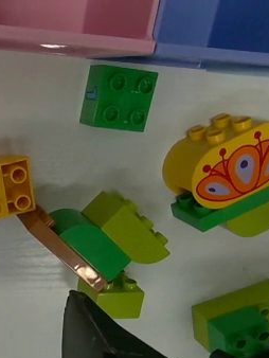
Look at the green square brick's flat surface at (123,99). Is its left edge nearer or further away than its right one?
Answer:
nearer
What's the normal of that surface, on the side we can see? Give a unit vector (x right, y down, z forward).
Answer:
(0.47, 0.28, -0.84)
